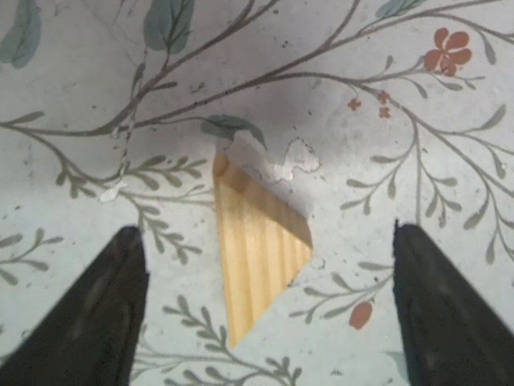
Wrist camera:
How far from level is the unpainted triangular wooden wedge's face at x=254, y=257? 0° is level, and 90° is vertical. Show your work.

Normal (right, down, forward): x=-0.01, y=0.51, z=-0.86
Up: x=0.02, y=0.51, z=-0.86
Result: 2°

